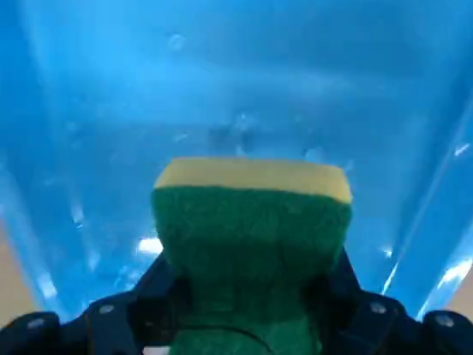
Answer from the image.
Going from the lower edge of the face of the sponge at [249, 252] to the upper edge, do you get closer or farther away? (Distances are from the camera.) closer
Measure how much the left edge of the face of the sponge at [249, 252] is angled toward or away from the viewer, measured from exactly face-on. 6 degrees away
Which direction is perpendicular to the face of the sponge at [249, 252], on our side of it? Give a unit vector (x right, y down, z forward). x=-0.12, y=0.47, z=-0.87
